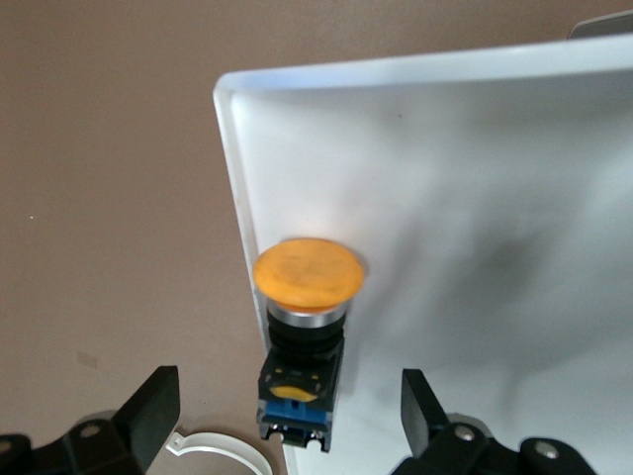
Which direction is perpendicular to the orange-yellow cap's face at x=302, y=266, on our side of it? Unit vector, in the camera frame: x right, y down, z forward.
x=-0.01, y=-0.67, z=-0.74
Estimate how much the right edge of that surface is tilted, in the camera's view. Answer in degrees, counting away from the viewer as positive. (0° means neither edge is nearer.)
-2
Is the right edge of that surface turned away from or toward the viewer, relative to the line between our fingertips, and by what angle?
0°
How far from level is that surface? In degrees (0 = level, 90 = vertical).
68°
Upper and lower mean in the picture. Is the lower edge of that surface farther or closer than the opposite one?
closer
